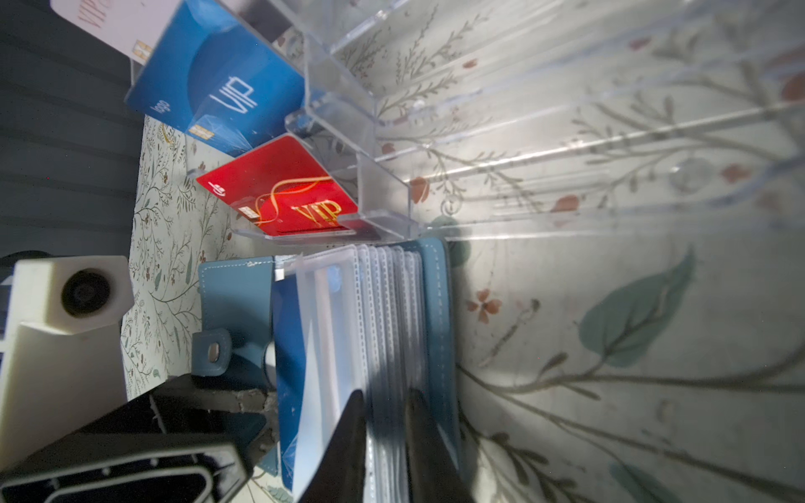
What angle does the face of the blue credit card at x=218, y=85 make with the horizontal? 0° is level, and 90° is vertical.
77°
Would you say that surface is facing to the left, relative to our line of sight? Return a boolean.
true
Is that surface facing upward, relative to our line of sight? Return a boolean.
false
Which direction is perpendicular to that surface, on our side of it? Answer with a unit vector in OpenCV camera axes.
x=-0.12, y=0.96, z=-0.25
